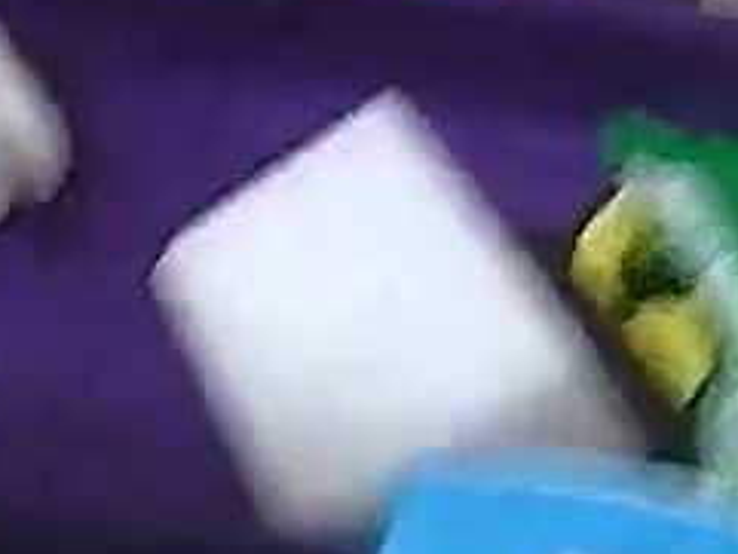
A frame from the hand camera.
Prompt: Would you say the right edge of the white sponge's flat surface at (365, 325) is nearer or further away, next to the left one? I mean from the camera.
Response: nearer

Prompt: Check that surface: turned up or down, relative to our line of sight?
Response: up

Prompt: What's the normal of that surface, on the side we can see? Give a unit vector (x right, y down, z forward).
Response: x=-0.47, y=-0.64, z=-0.61

